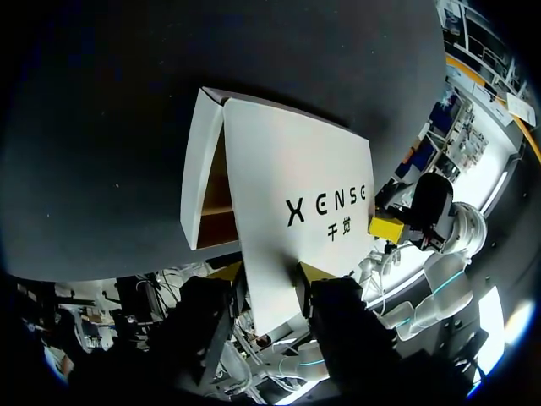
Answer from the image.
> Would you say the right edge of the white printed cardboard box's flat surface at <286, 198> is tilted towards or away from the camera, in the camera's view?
Away.
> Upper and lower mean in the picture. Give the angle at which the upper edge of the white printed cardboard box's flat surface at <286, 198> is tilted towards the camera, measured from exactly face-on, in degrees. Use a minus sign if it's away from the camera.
3
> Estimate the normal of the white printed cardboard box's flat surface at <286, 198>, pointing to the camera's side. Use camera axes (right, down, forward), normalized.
x=0.65, y=0.05, z=-0.76
